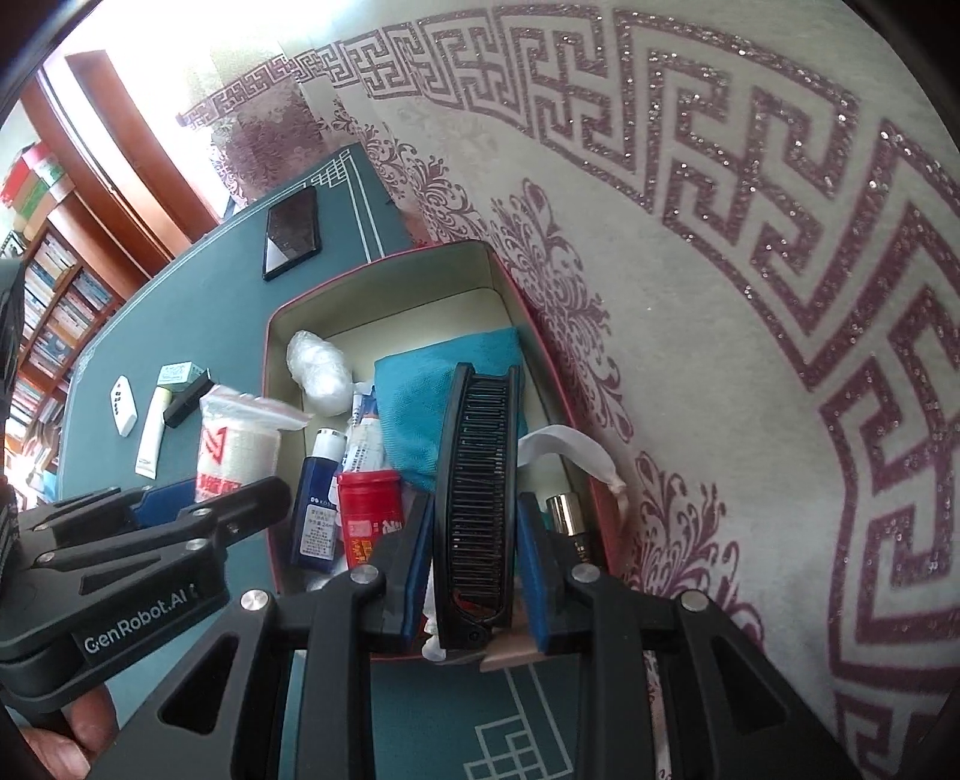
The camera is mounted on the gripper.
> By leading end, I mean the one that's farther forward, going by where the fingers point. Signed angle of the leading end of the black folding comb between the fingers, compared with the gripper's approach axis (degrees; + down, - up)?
-51
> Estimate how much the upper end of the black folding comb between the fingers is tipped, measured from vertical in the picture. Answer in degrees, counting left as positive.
-1
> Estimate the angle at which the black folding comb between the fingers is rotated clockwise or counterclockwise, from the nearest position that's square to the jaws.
clockwise by 1°
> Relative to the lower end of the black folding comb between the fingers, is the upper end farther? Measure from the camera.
yes
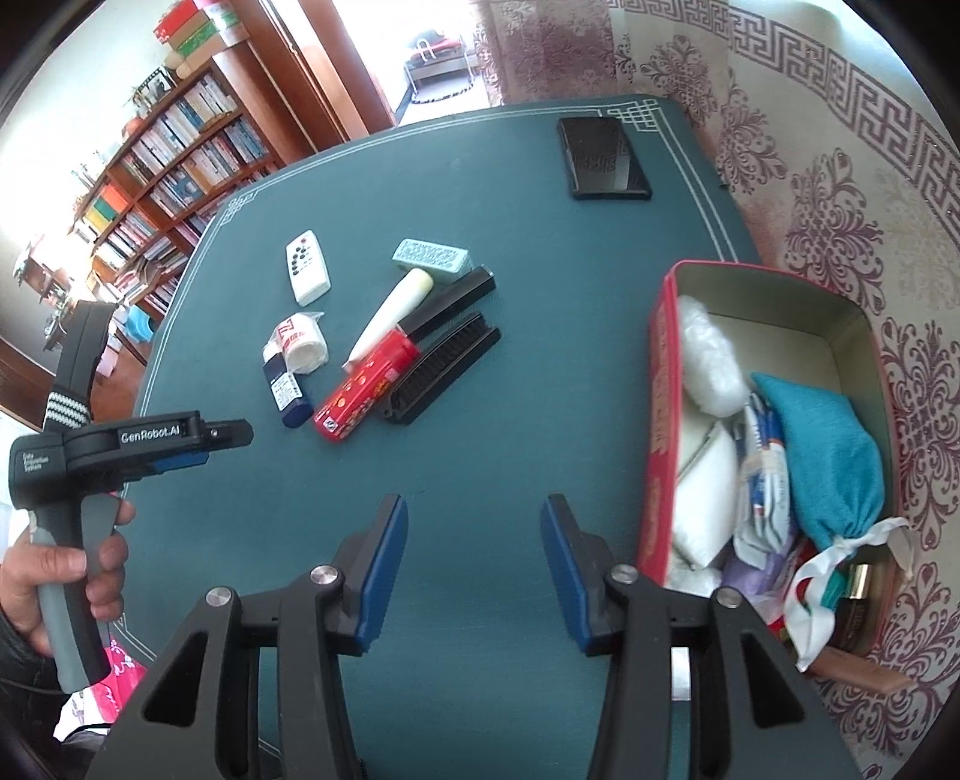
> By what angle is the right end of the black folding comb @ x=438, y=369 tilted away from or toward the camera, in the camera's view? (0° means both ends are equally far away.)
away by 4°
